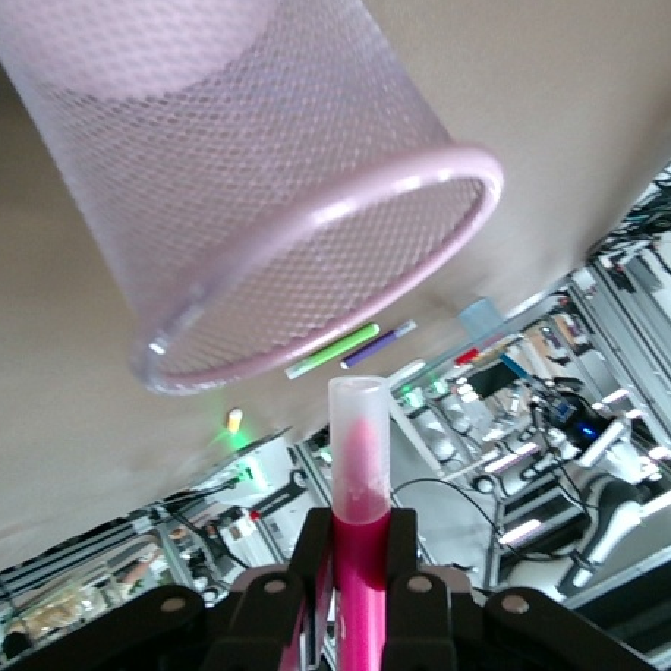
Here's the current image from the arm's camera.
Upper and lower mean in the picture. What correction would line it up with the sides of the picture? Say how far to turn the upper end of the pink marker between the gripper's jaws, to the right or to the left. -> 0°
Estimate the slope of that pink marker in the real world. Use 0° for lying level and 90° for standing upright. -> 58°
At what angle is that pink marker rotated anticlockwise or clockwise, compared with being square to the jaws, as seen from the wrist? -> clockwise by 2°
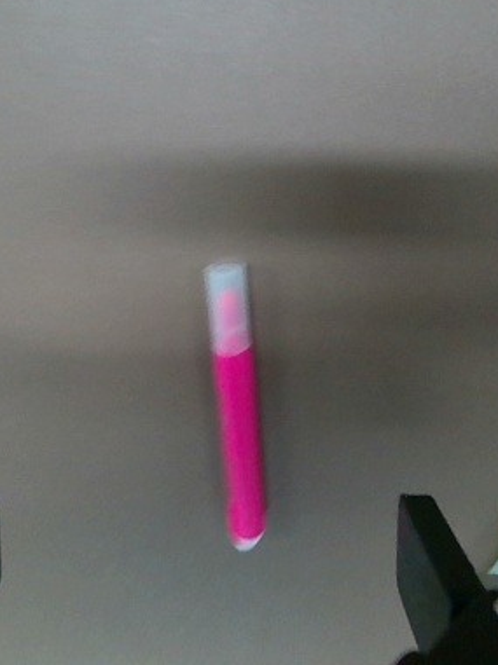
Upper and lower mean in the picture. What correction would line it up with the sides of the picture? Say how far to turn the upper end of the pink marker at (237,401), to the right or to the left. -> turn it right by 6°
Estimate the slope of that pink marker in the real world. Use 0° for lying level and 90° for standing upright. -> 2°
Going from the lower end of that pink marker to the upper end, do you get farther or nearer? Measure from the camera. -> nearer
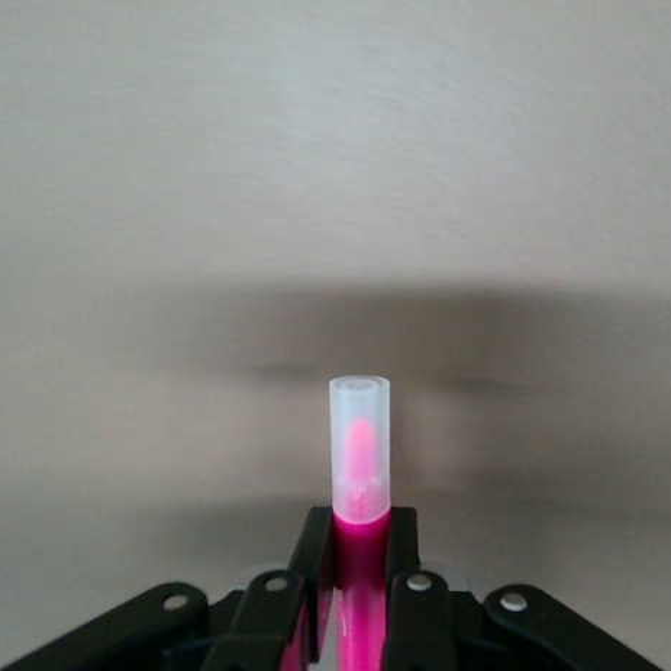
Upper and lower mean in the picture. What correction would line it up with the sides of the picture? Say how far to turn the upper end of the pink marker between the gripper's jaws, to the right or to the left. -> 0°
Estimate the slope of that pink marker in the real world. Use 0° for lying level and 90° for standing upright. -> 9°
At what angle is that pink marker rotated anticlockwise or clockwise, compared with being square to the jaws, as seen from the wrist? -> clockwise by 2°
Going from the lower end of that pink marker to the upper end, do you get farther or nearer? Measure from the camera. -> nearer
